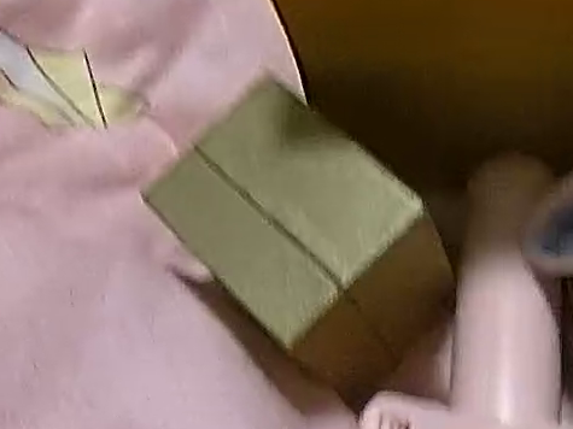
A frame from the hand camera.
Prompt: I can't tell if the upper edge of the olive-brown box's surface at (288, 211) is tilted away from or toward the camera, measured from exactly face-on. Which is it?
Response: away

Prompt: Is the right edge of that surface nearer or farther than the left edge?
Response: nearer

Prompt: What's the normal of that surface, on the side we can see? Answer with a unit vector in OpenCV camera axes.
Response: [-0.30, -0.42, -0.85]

